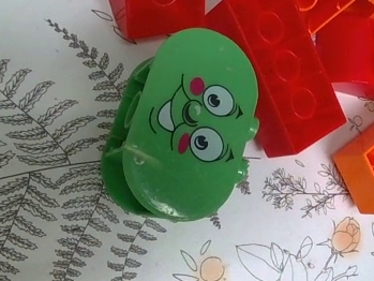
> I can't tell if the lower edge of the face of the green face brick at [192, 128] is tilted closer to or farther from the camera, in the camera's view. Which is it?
Closer to the camera.
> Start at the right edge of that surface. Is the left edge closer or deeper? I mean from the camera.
Closer.
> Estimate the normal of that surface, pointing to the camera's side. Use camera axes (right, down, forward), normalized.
[0.39, -0.12, -0.91]
